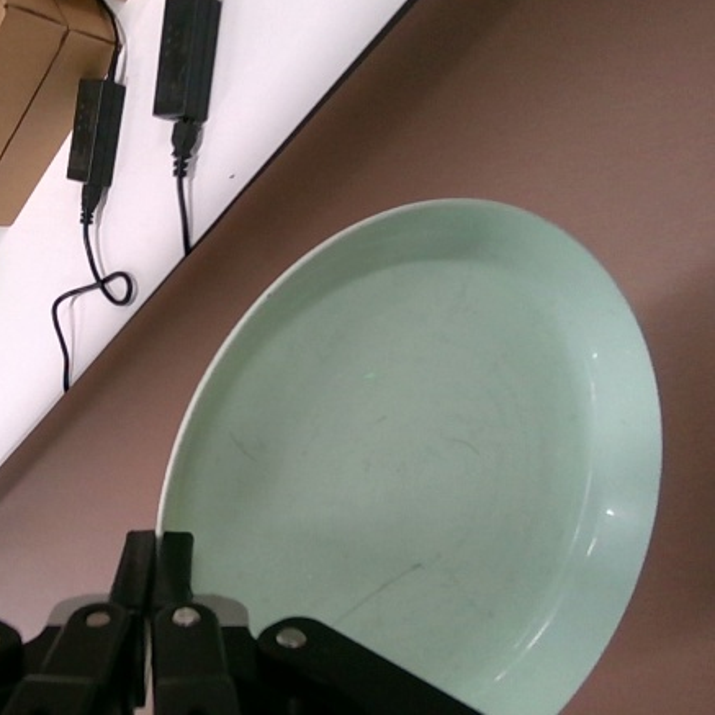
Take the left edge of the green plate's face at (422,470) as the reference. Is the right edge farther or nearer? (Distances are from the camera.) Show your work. Normal (right, down, forward): (0.44, 0.13, -0.89)
Result: farther
